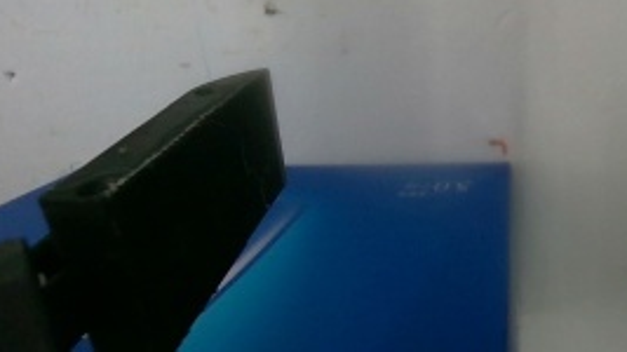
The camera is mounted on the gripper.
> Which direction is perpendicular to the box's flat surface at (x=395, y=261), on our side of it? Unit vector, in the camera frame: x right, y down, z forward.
[-0.16, -0.90, -0.41]
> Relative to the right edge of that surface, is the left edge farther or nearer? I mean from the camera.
farther
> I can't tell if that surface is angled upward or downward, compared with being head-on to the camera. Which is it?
upward
